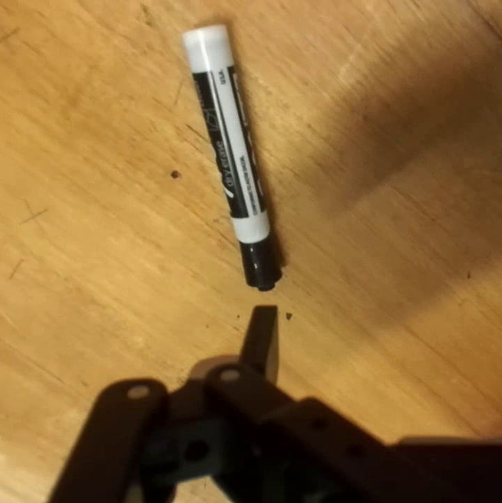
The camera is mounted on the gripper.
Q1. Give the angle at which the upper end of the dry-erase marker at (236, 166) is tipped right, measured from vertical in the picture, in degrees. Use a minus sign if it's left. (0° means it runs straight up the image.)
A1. -14

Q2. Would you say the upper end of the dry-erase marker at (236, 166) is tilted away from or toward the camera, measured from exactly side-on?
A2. Toward the camera

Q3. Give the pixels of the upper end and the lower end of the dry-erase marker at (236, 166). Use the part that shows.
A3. (201, 27) and (268, 290)

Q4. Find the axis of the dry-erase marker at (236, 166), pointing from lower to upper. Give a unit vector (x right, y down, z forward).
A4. (-0.23, -0.88, -0.43)

